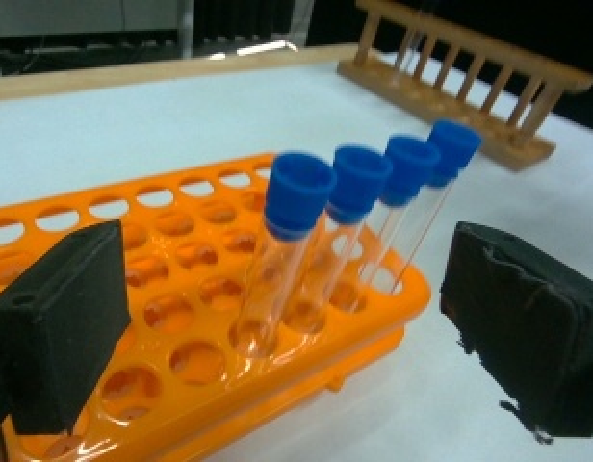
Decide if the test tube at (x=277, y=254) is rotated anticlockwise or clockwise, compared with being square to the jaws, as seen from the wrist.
Clockwise
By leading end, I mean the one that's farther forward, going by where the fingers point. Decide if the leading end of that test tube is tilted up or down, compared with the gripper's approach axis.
Down
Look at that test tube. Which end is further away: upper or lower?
Lower
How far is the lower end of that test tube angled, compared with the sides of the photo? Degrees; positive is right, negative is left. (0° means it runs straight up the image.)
-17
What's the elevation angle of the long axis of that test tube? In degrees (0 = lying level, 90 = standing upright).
88 deg
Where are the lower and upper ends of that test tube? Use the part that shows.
(x=246, y=356) and (x=307, y=154)
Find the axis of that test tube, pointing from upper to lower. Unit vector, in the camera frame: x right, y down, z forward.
x=-0.23, y=0.72, z=0.65
